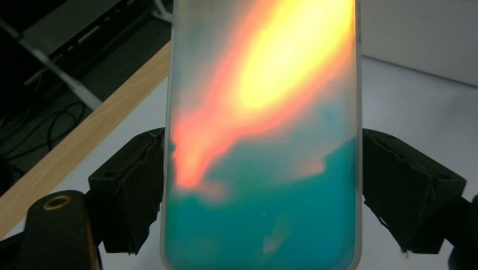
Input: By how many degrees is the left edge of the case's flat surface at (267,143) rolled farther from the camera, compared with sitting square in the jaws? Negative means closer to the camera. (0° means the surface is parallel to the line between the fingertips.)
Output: 3
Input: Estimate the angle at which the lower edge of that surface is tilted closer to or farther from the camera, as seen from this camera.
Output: 0°
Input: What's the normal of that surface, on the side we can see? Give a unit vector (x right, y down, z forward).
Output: x=-0.06, y=-0.03, z=-1.00
